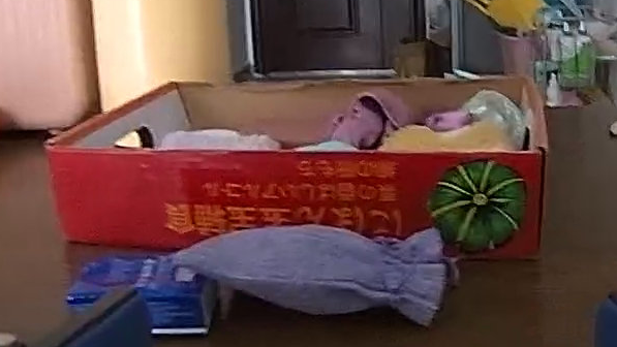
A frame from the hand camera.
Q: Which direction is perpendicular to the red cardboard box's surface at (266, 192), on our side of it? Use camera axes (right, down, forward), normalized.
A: [-0.22, 0.36, -0.90]
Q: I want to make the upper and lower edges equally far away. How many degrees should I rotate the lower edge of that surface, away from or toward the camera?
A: turn it toward the camera by 24 degrees
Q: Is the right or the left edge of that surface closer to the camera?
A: right
